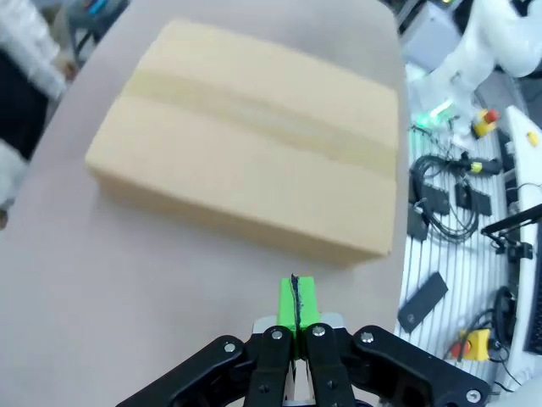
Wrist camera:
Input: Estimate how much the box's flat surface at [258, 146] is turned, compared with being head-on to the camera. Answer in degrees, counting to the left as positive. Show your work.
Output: Normal (right, down, forward): [0.23, -0.28, -0.93]
Result: -12
